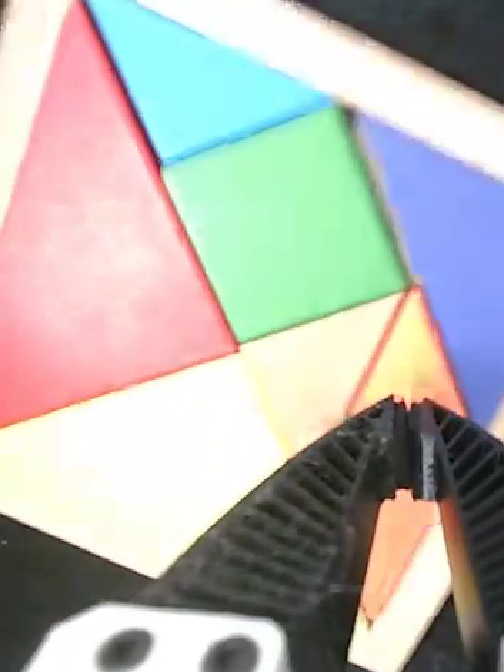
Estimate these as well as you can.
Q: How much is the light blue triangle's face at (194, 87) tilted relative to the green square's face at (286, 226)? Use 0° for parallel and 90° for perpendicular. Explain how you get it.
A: Normal (right, down, forward): [-0.32, 0.28, -0.91]
Other normal: [-0.31, 0.28, -0.91]
Result: 0 degrees
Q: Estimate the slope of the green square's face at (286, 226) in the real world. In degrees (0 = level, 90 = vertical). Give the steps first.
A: Normal (right, down, forward): [-0.31, 0.28, -0.91]
Up: [-0.31, 0.28, -0.91]
Result: 1 degree
